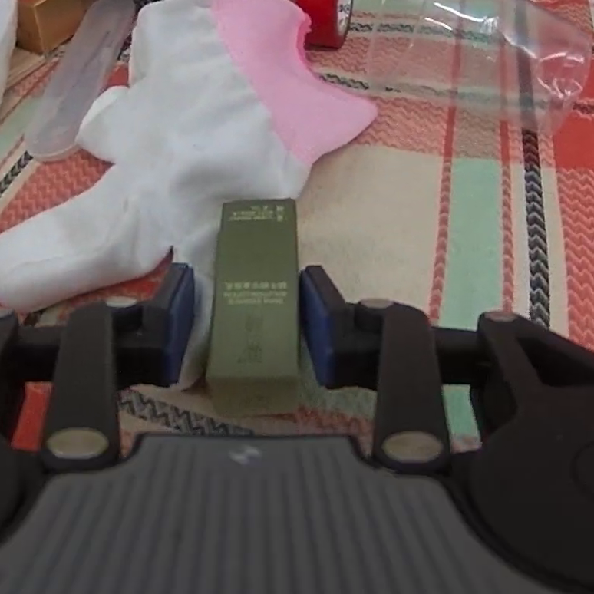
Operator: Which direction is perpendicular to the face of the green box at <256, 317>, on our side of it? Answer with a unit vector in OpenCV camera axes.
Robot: (-0.04, -0.60, -0.80)
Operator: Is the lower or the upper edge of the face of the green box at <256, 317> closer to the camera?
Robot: lower
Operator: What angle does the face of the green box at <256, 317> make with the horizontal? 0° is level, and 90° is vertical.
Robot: 3 degrees
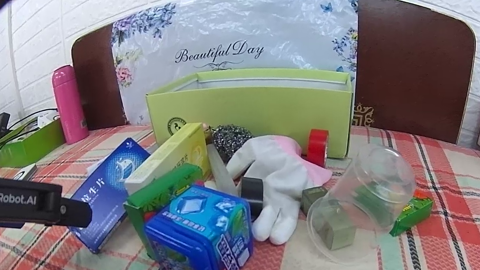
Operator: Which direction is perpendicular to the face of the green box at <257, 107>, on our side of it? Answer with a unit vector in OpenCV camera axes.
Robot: (-0.32, 0.40, -0.86)
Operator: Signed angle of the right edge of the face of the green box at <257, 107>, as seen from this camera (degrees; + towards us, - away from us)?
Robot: 17
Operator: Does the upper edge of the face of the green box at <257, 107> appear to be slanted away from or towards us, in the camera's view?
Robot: towards
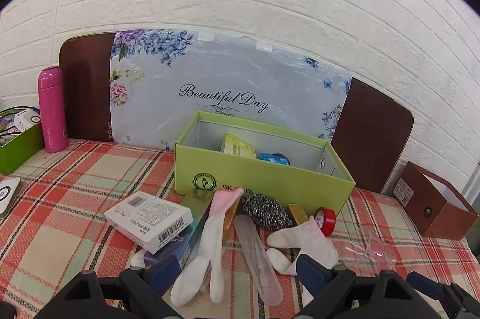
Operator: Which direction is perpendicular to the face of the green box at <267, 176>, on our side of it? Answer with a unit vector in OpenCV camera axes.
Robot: (-0.04, 0.50, -0.87)
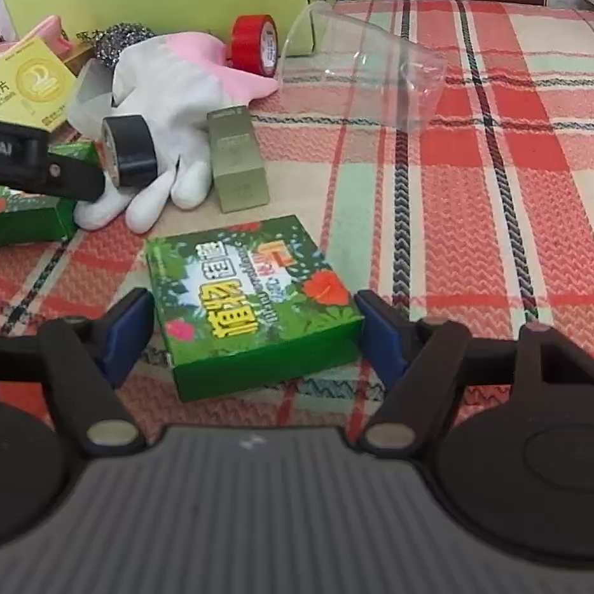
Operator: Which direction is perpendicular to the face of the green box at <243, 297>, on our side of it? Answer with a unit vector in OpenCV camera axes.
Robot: (0.01, -0.71, -0.71)
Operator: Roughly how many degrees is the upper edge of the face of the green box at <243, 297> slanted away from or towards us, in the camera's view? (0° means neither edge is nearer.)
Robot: away by 45 degrees
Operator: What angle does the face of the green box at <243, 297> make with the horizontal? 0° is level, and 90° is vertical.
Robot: 10 degrees
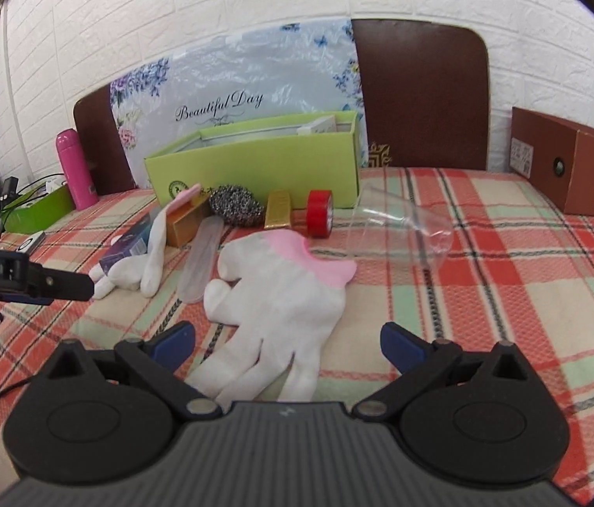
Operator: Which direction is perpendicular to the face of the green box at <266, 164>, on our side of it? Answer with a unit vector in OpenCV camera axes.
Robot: (-0.22, 0.60, -0.77)
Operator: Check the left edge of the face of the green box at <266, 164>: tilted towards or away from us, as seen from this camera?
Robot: away
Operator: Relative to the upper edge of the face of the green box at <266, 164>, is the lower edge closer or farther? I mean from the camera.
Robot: farther
